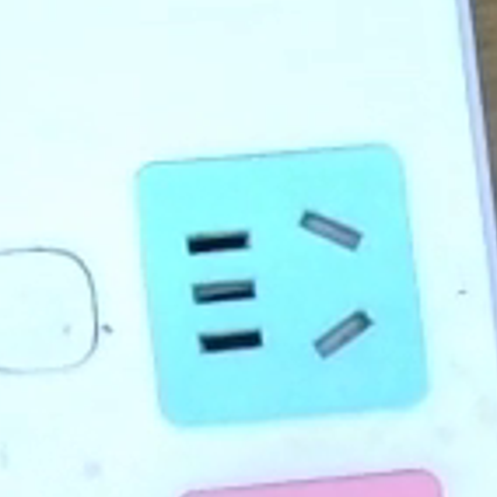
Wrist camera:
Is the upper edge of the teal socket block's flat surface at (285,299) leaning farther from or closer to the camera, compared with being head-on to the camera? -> farther from the camera
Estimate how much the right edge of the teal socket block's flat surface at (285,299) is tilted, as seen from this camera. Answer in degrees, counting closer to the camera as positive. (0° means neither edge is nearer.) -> 2
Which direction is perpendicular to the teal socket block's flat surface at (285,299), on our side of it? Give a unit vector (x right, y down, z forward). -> (-0.05, -0.38, -0.92)
